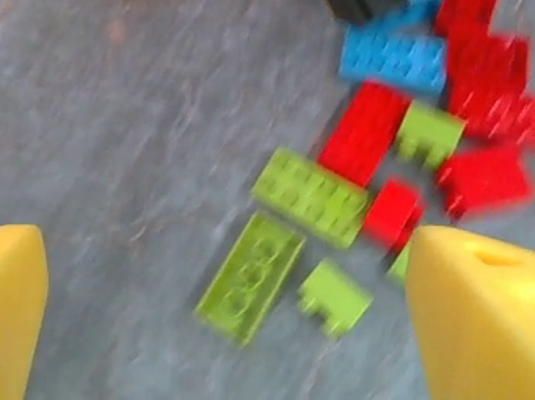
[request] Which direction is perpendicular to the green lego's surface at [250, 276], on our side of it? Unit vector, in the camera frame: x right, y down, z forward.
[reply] x=-0.05, y=-0.17, z=-0.98
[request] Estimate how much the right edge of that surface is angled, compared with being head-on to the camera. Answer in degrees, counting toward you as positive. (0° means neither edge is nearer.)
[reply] 5
